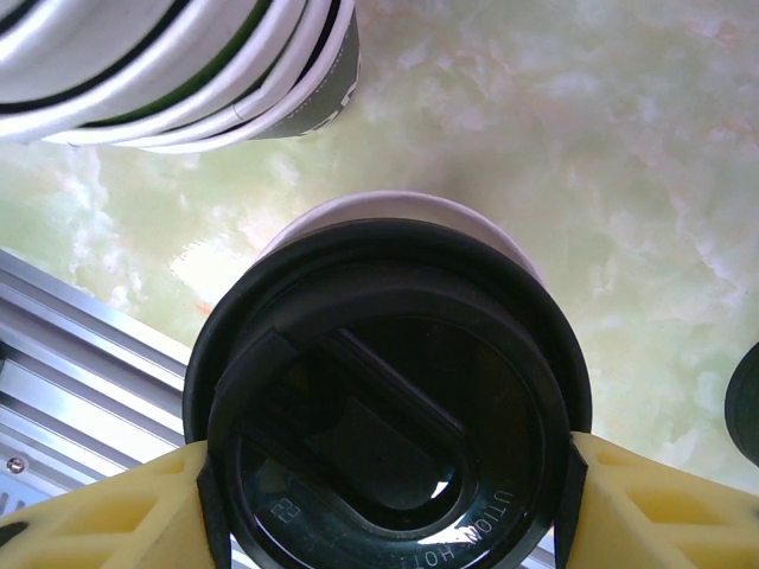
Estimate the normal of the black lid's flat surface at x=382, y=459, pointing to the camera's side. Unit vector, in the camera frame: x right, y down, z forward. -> [0.04, 0.20, -0.98]
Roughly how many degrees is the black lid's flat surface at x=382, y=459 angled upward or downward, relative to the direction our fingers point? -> 13 deg up
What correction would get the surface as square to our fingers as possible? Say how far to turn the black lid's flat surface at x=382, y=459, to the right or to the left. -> turn it 3 deg left
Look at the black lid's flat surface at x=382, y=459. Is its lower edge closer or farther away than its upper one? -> farther away
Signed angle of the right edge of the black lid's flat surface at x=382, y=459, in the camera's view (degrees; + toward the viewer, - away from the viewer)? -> -3
